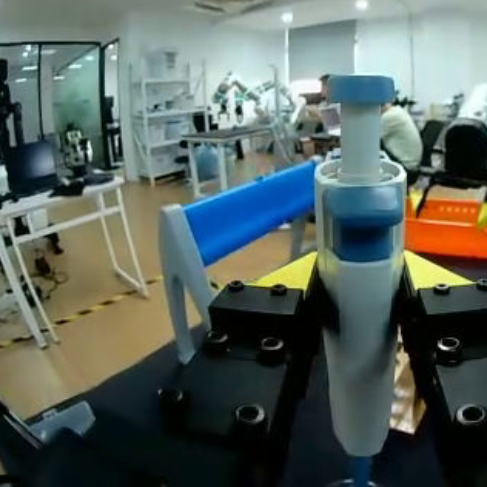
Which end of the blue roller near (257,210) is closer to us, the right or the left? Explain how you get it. Ends: left (192,241); right (322,177)
Axis, right to left (right, down, forward): [-0.70, 0.40, -0.59]
Result: Left
